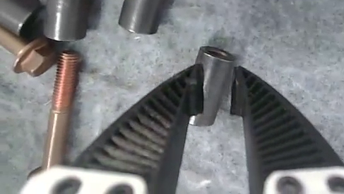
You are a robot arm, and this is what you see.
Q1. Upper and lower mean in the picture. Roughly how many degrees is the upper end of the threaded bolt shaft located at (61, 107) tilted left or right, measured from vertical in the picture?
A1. right by 10 deg

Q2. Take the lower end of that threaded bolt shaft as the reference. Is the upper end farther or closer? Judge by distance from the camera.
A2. closer

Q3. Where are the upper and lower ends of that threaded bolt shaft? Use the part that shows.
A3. (72, 50) and (51, 169)

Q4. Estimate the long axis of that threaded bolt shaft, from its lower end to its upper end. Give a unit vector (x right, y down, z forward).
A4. x=0.19, y=-0.91, z=-0.37

